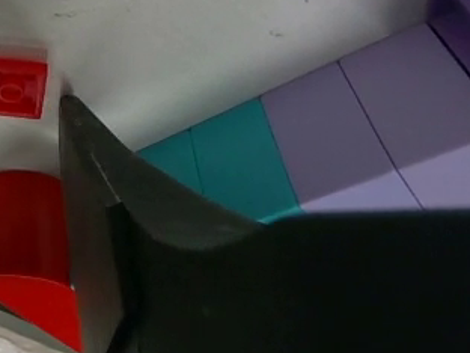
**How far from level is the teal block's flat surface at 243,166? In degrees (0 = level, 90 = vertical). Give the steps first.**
Normal (right, down, forward): [-0.41, -0.52, -0.75]
Up: [0.18, 0.78, -0.60]
Result: 89°.

